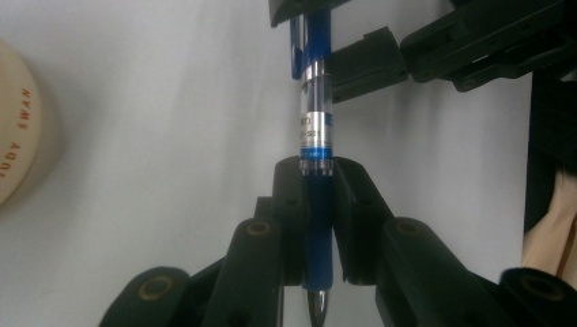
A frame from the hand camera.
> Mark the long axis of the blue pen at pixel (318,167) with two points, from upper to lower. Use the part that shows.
(314,11) and (322,326)
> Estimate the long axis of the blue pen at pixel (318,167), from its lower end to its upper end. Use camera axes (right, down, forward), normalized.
[-0.02, -1.00, 0.06]
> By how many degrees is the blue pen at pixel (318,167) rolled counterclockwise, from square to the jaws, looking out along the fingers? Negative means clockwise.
1
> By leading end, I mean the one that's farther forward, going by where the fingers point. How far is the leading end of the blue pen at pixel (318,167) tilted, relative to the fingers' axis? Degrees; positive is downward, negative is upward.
-69
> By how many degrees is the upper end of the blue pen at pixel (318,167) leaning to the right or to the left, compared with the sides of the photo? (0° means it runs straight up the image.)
1° to the left
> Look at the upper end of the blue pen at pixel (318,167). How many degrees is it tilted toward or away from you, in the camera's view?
3° away from me
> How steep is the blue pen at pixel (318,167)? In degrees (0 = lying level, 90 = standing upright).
7°
